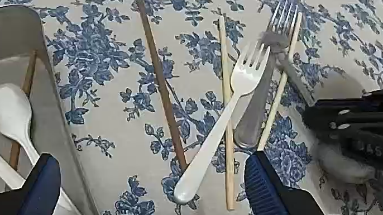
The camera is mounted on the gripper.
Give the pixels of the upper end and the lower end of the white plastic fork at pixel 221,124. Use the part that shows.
261,44 and 178,202

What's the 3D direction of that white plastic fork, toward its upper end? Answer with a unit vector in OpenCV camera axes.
x=0.42, y=-0.66, z=0.63

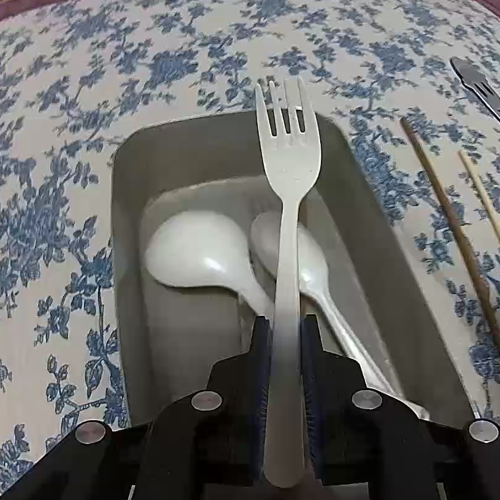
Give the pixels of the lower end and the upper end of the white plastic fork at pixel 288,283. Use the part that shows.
283,487 and 291,77

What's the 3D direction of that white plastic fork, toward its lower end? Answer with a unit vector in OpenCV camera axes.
x=-0.05, y=0.95, z=-0.32

